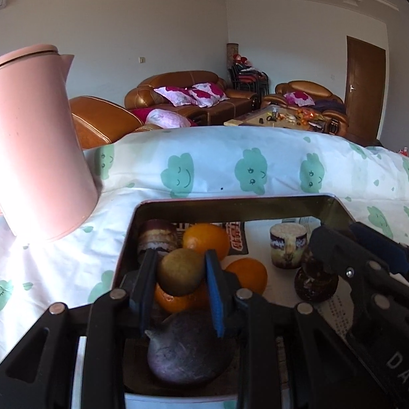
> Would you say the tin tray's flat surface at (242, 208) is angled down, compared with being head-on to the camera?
Yes
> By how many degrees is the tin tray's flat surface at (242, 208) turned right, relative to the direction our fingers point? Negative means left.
-2
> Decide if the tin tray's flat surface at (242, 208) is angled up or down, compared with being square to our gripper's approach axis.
Down
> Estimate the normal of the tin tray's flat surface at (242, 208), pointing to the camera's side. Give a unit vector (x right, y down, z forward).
[0.06, 0.69, -0.72]
